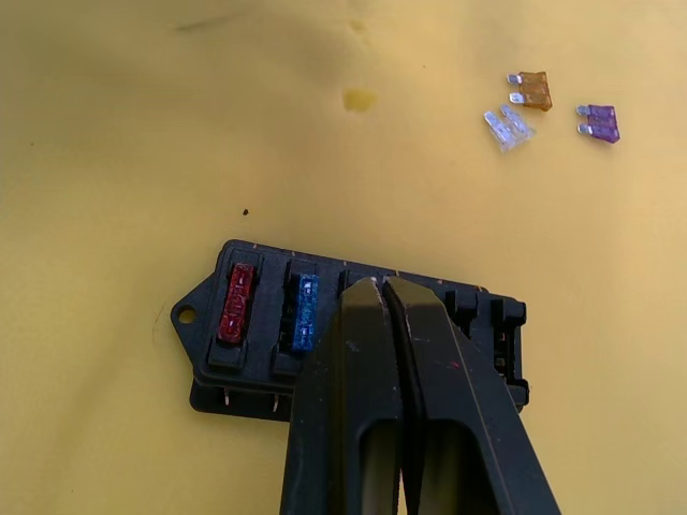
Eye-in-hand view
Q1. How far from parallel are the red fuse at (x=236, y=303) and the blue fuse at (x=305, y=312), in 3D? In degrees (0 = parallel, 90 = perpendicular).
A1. 5 degrees.

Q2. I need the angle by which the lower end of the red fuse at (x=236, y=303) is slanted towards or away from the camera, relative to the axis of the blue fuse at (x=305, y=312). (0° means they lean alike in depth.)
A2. Away by 4 degrees.

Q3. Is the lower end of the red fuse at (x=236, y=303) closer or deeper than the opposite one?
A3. Closer.

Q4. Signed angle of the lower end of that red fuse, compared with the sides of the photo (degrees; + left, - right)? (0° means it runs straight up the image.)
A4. 12

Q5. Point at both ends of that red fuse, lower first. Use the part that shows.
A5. (x=228, y=343) and (x=244, y=264)

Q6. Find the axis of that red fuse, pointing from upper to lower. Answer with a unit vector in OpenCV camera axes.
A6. (-0.12, 0.93, -0.33)

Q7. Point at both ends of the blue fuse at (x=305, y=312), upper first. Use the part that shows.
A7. (x=310, y=274) and (x=301, y=351)

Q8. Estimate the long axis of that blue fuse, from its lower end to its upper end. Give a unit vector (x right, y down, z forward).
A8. (0.07, -0.91, 0.40)

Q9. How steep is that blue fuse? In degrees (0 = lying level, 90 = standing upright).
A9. 7 degrees.

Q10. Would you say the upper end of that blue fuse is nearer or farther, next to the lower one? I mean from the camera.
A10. Farther.

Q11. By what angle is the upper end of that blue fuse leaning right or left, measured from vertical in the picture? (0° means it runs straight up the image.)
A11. Right by 6 degrees.

